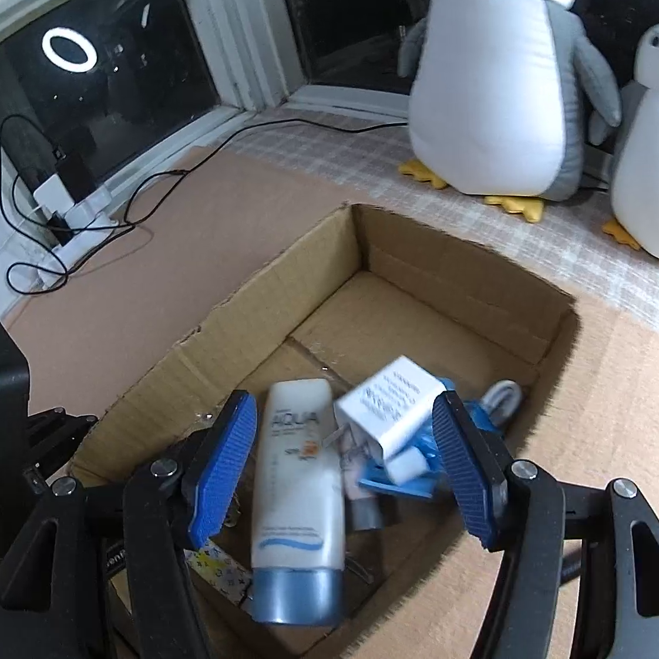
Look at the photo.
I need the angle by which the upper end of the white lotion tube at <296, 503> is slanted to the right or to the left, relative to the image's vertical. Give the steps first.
Ends: upper <297, 378>; lower <300, 626>
Result: 1° left
